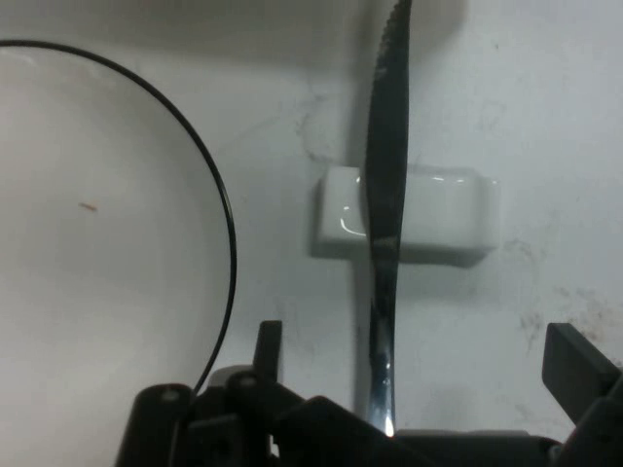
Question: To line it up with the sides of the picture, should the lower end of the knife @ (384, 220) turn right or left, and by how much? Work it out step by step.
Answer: Ends: lower (379, 434); upper (391, 0)
Result: Turn it 1° right.

